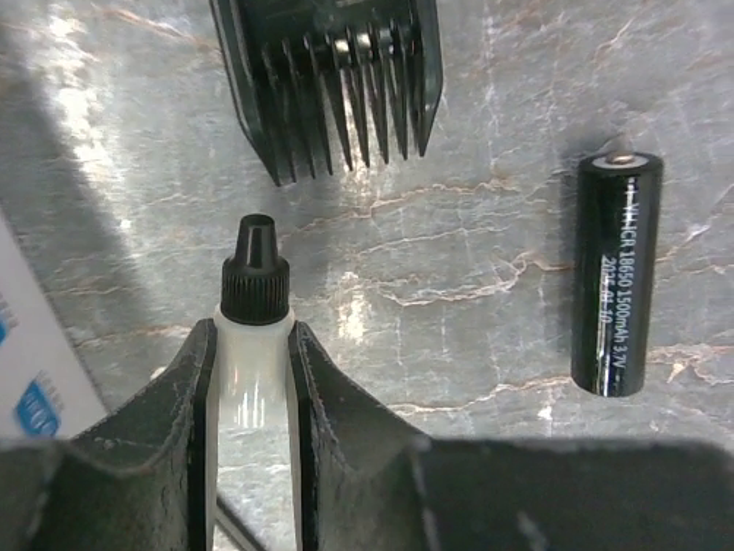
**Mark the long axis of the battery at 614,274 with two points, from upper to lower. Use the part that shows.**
623,151 and 604,397

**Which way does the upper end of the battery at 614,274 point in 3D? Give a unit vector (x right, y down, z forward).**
[-0.08, -0.91, -0.41]

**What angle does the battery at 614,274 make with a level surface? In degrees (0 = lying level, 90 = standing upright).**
2 deg

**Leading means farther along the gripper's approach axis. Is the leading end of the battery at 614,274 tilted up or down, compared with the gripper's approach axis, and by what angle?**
62 deg up

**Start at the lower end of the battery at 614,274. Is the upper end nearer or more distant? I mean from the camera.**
nearer

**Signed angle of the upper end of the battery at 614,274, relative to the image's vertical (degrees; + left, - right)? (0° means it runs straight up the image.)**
-4

